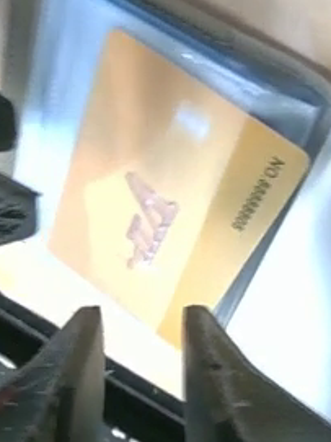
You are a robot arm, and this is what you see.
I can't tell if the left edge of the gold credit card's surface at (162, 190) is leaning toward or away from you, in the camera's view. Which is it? away
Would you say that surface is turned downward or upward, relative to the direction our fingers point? up
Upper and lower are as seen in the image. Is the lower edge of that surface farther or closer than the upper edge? farther
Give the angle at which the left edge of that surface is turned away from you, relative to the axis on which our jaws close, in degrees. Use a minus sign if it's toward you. 32
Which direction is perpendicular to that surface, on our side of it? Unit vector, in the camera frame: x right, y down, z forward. [-0.53, 0.50, -0.68]
